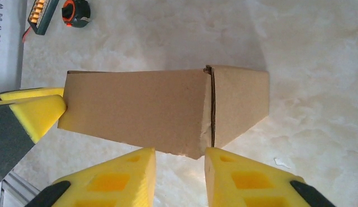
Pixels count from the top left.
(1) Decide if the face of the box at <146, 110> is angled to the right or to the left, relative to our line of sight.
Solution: To the left
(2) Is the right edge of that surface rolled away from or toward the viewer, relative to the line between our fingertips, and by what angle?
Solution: 34° toward the viewer
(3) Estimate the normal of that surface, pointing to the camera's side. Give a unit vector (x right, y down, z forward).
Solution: x=-0.56, y=-0.06, z=-0.82
